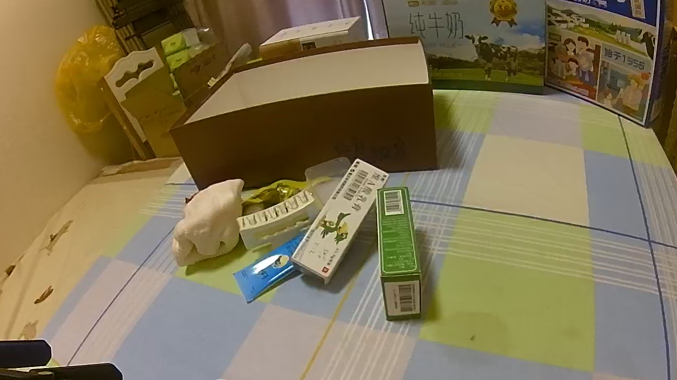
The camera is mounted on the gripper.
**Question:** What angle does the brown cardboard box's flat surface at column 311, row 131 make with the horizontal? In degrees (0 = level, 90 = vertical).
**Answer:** 90 degrees

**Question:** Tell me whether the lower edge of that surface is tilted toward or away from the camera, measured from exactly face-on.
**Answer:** Away from the camera

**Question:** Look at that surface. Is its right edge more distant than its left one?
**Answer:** No

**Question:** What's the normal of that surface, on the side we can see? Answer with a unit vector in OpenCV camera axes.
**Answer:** (-0.13, 0.60, -0.79)

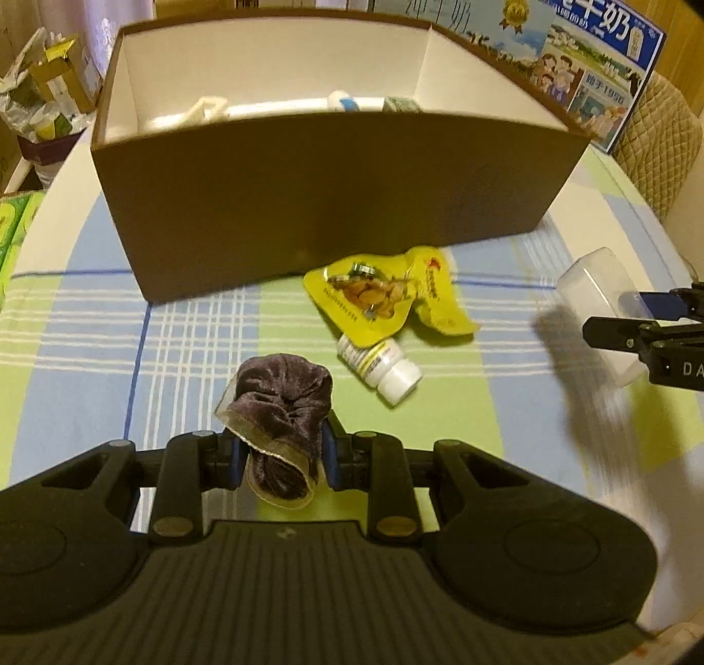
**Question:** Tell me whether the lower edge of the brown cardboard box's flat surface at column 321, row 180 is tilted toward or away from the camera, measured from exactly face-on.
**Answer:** Away from the camera

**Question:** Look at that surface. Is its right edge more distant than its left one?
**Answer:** Yes

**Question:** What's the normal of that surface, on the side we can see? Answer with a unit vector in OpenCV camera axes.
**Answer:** (0.36, 0.84, -0.40)

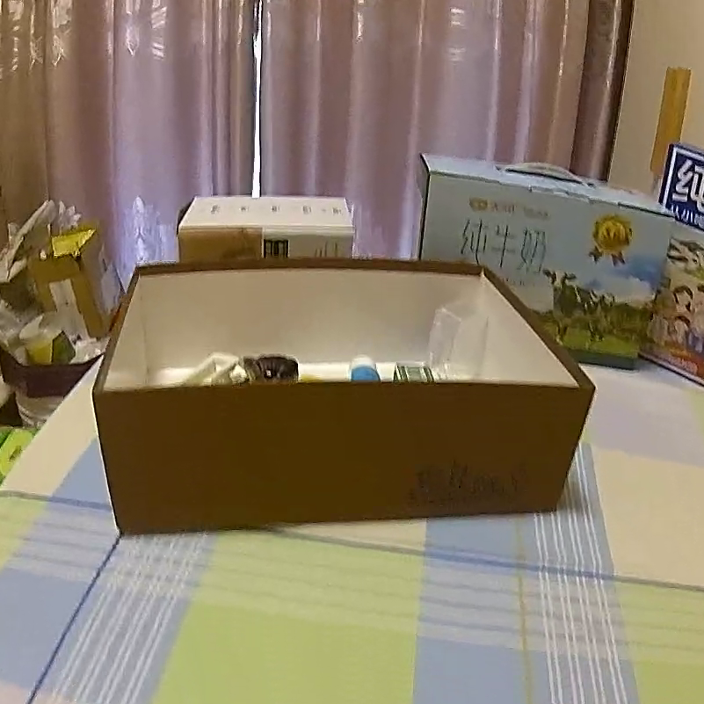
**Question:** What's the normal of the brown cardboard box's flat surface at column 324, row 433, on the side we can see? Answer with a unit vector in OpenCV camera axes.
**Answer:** (0.16, 0.45, -0.88)

